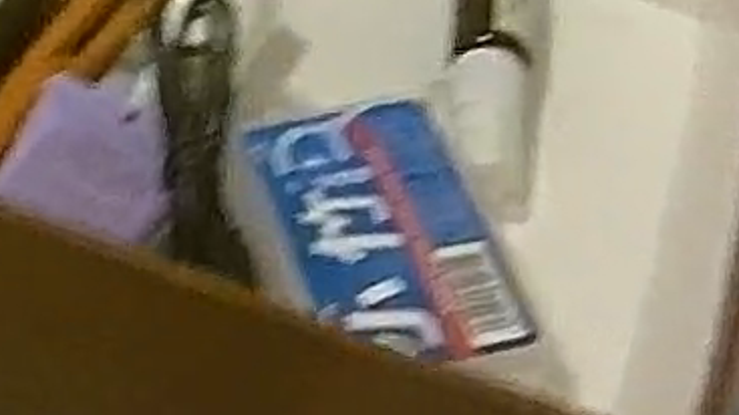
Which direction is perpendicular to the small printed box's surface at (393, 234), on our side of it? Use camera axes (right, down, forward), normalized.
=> (0.16, -0.66, -0.73)
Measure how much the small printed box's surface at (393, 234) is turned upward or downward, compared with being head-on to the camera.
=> 41 deg up.
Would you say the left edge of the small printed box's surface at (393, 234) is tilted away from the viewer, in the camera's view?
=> No.
